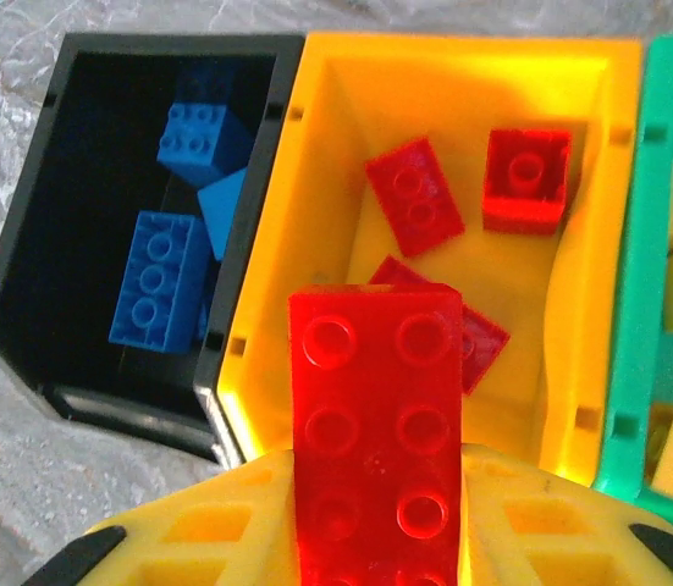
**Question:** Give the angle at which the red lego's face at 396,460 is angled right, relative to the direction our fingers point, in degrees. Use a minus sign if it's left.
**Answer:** -2

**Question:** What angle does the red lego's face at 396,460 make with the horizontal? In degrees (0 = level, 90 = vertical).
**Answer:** 19 deg

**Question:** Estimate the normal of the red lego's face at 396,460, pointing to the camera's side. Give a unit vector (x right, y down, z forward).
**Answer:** x=-0.11, y=0.06, z=-0.99

